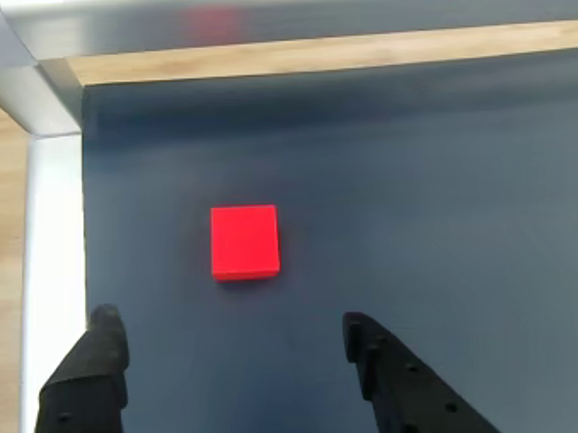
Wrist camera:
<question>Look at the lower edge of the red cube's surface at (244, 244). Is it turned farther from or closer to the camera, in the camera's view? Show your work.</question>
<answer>Normal (right, down, forward): [0.13, -0.23, -0.96]
Result: closer</answer>
